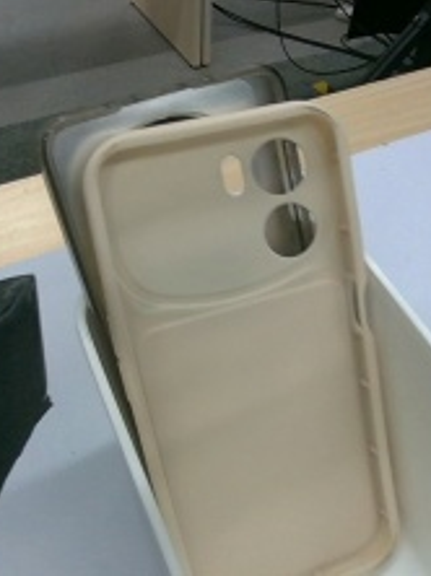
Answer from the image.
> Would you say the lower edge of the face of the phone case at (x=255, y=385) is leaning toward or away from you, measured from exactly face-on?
away
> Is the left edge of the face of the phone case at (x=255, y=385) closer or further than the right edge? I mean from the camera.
closer
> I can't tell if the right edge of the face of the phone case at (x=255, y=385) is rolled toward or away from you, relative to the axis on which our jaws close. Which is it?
away
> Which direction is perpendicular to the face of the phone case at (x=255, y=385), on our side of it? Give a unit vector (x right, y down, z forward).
[0.27, 0.18, -0.95]
